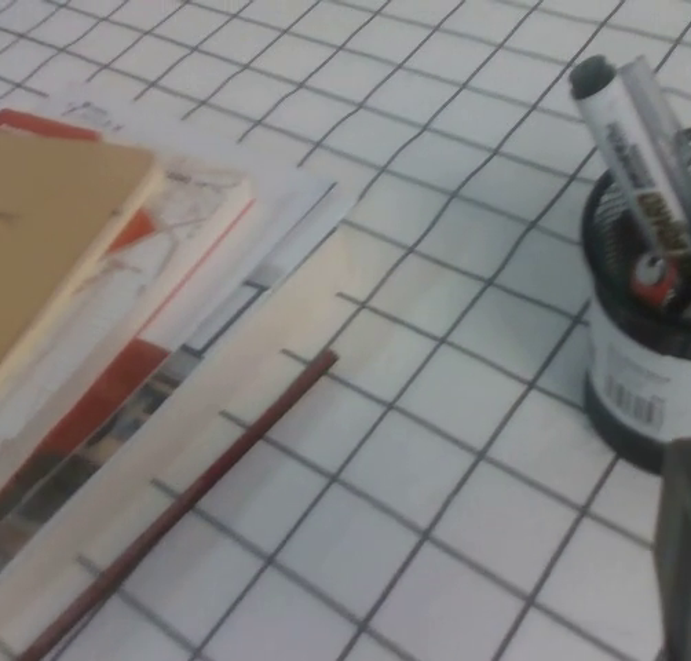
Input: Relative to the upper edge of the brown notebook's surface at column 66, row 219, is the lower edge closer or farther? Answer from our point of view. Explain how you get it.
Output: Normal (right, down, forward): x=-0.24, y=-0.59, z=-0.77
Result: Closer.
